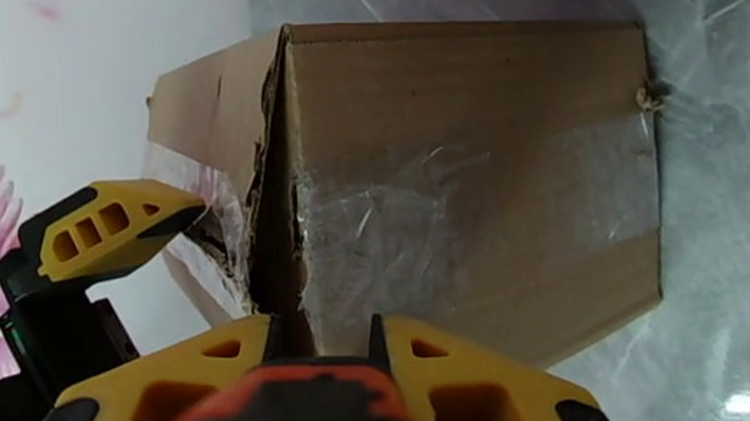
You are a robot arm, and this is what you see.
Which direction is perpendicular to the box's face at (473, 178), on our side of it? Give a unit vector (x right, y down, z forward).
(0.50, 0.07, -0.87)
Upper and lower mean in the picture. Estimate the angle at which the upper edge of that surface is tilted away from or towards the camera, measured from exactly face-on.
1 degree towards
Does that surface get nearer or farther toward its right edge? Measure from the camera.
Farther
